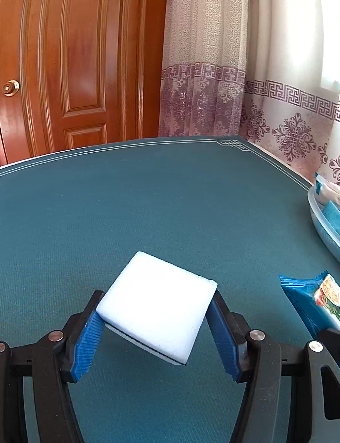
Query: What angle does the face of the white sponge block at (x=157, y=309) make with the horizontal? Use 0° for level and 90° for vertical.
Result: 8 degrees
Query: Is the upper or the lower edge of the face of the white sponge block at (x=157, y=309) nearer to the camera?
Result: lower
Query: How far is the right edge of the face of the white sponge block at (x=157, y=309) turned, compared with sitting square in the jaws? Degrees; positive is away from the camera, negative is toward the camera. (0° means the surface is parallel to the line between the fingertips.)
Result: 3
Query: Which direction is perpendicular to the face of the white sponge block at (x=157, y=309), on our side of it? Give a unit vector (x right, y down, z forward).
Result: x=0.12, y=-0.66, z=-0.74
